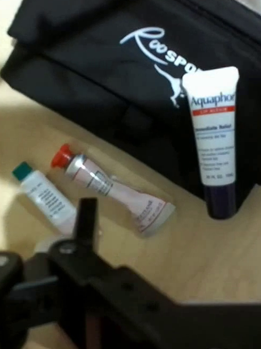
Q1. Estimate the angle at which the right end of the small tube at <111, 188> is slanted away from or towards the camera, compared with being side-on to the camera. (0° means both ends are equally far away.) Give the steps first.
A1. Ends: right <166, 222>; left <56, 153>
Axis, left to right (right, down, forward): [0.85, 0.53, 0.02]
Result: 0 deg.

